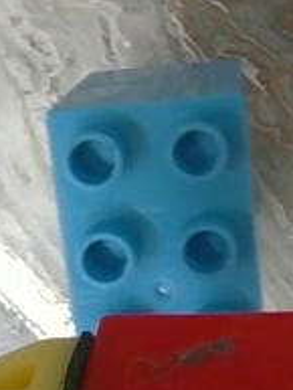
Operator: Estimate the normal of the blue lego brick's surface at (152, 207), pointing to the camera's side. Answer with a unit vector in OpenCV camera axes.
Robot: (-0.11, 0.30, -0.95)
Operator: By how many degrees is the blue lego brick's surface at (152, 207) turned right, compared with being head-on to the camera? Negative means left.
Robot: -6
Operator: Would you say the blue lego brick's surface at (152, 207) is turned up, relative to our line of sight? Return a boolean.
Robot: False
